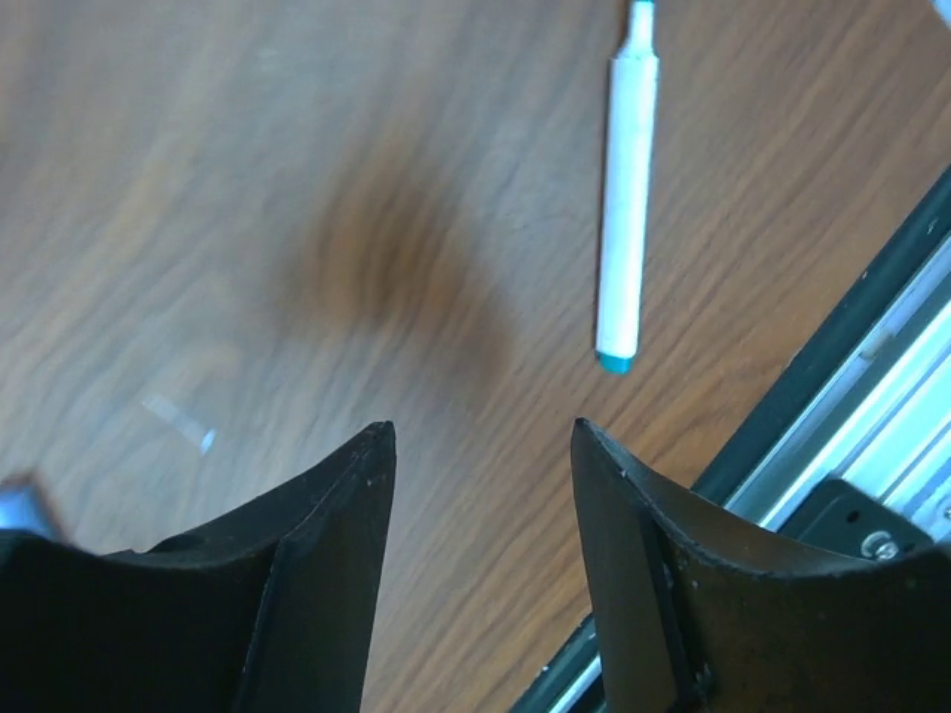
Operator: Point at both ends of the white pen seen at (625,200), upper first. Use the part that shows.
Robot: (639,0) and (612,372)
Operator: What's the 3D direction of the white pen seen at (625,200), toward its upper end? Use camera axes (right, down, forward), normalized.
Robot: [-0.02, -0.94, -0.35]
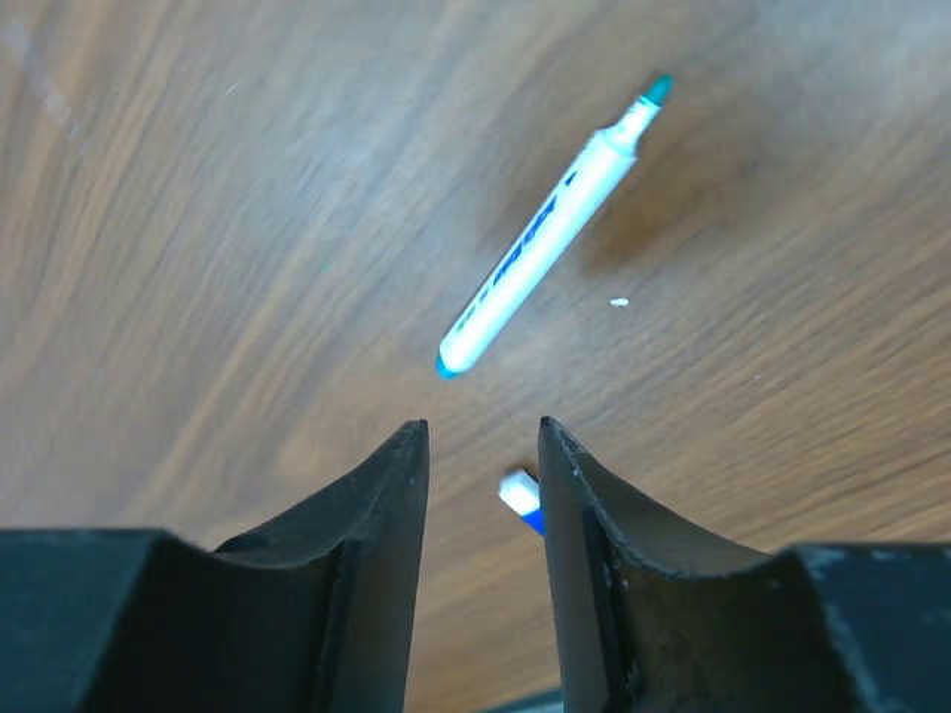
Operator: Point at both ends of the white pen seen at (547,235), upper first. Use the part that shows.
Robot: (669,76) and (439,374)
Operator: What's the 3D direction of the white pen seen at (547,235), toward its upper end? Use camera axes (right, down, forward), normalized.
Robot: [0.53, -0.66, -0.53]
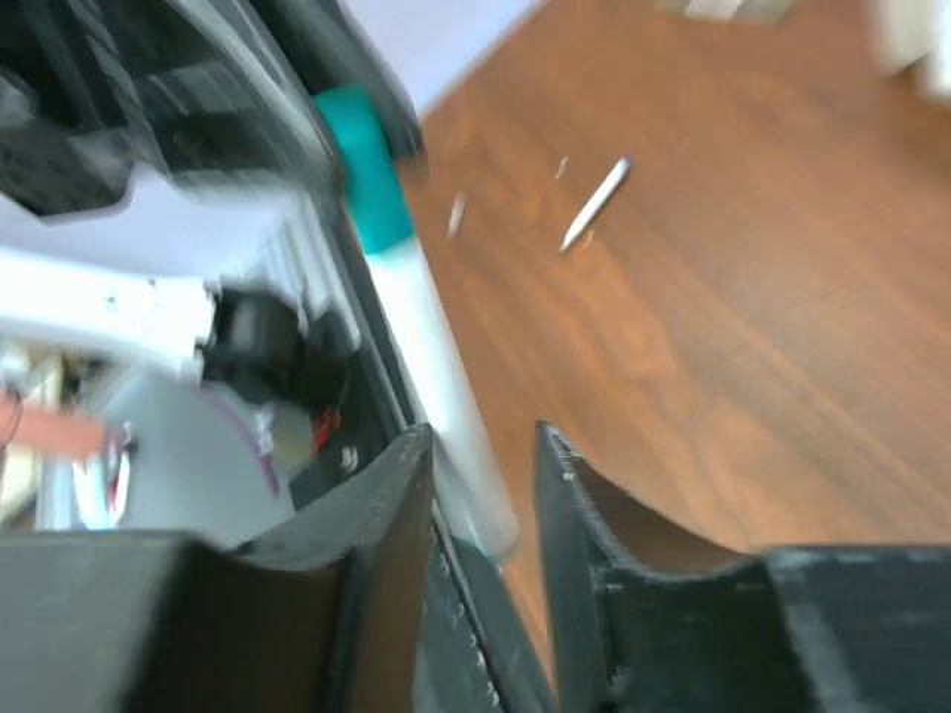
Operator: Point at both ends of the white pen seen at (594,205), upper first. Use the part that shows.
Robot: (629,158) and (560,250)
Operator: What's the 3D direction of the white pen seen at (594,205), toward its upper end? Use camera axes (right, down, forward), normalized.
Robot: [0.60, -0.80, -0.07]
